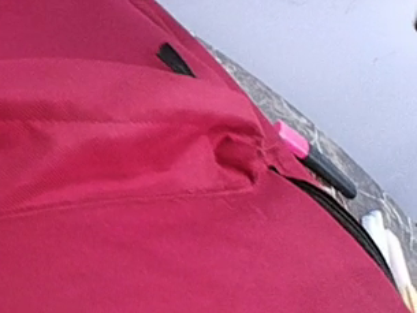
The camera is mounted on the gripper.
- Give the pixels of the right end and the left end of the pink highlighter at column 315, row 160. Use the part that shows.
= column 355, row 196 and column 274, row 126
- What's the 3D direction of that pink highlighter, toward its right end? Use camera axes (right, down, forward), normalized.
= [0.79, 0.51, 0.34]
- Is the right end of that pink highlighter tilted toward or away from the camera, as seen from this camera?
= Away from the camera
